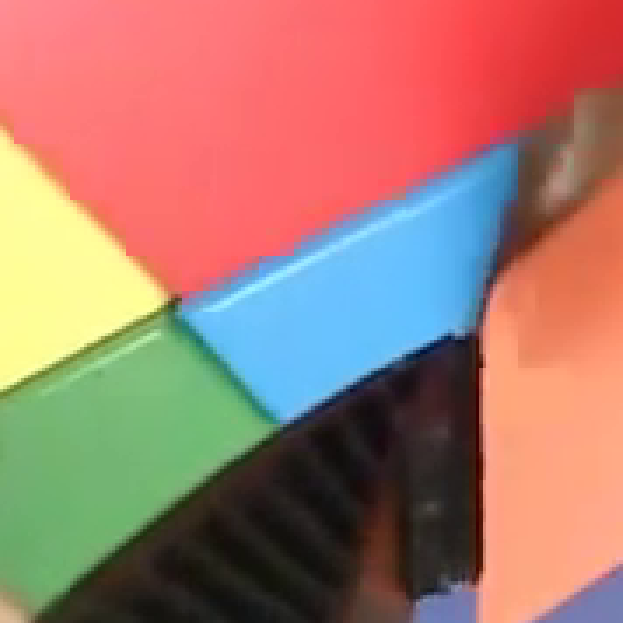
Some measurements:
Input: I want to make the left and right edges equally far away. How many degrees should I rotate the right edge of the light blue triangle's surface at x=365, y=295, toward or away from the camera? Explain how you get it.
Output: Normal (right, down, forward): [-0.11, 0.66, -0.74]
Result: turn it 6 degrees away from the camera
